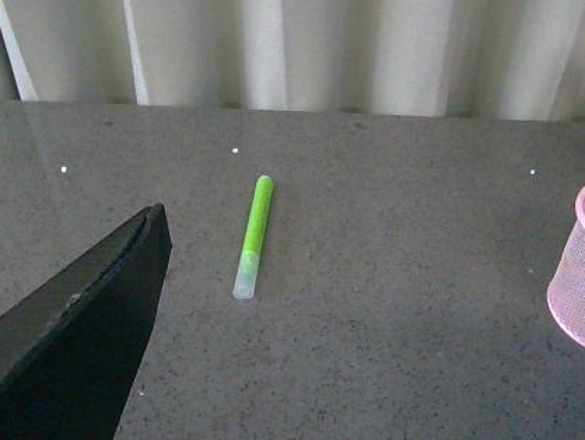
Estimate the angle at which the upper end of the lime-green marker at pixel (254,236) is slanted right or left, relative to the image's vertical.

right by 12 degrees

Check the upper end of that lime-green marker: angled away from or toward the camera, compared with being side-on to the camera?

away from the camera

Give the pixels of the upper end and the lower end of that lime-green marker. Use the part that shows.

(266,175) and (241,299)

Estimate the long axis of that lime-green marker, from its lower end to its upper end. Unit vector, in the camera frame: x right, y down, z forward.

[0.09, -0.69, 0.72]

